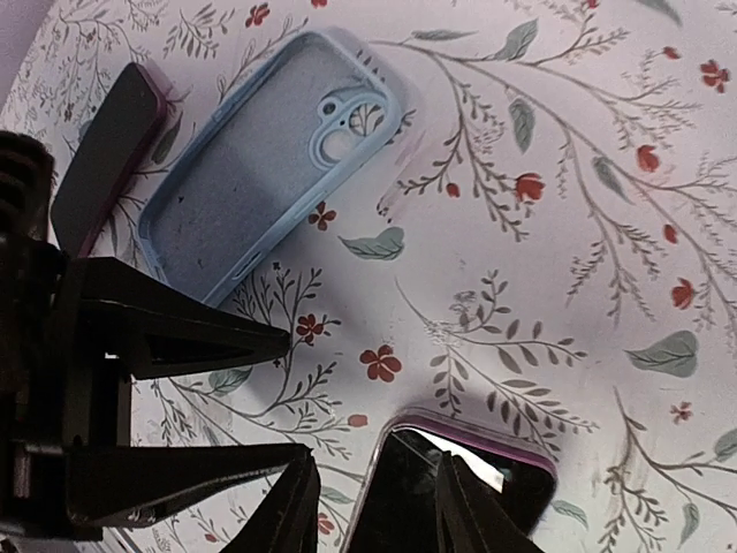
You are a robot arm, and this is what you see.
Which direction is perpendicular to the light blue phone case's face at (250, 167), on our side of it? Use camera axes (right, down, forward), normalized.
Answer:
(-0.33, 0.00, -0.94)
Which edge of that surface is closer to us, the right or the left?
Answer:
The right edge.
